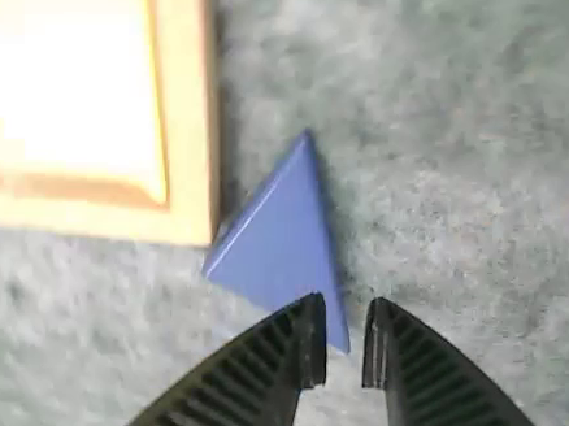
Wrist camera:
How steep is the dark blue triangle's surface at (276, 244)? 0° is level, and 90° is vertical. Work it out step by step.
Normal (right, down, forward): [-0.11, 0.50, -0.86]
Up: [-0.15, 0.54, -0.83]
Result: 4 degrees

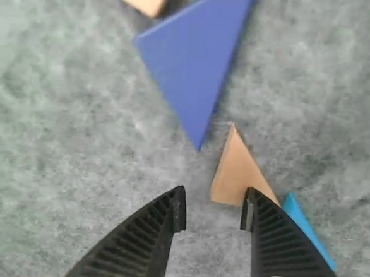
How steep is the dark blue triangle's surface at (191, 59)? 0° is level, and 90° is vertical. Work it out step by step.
Normal (right, down, forward): [-0.01, 0.37, -0.93]
Up: [-0.03, 0.36, -0.93]
Result: 2 degrees

